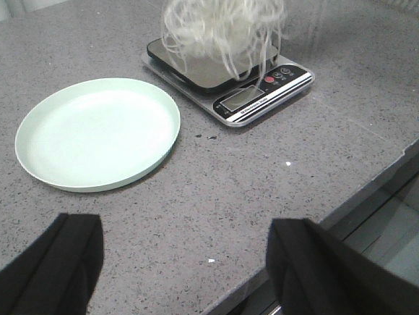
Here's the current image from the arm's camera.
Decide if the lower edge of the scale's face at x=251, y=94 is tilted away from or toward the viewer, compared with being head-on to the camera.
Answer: Toward.
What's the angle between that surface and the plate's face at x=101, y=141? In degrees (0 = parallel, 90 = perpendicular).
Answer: 2°.
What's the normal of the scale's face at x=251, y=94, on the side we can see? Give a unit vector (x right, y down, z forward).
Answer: (0.01, -0.68, -0.73)
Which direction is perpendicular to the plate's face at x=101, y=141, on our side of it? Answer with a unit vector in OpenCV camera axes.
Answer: (-0.02, -0.69, -0.73)
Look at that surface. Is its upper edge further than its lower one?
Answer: Yes.
